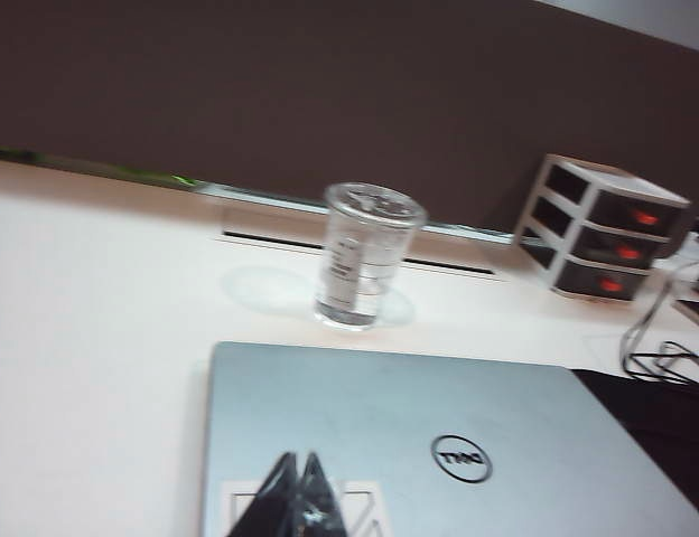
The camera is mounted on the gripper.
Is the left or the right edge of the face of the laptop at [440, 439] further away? right
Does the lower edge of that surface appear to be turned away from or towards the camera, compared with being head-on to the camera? towards
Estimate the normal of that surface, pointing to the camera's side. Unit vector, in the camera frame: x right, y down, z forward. (0.25, -0.88, -0.41)
